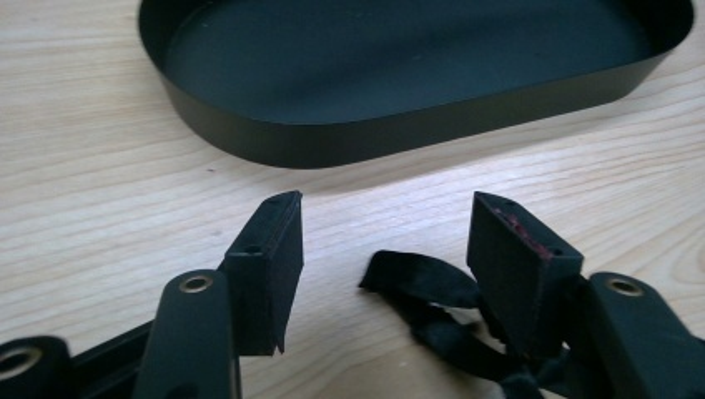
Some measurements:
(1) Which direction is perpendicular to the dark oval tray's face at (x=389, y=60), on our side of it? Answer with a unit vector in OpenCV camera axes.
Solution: (0.06, -0.49, -0.87)
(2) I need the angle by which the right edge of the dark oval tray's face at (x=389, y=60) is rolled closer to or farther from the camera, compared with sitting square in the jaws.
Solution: farther from the camera by 4°
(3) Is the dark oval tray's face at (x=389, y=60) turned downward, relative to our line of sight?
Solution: no
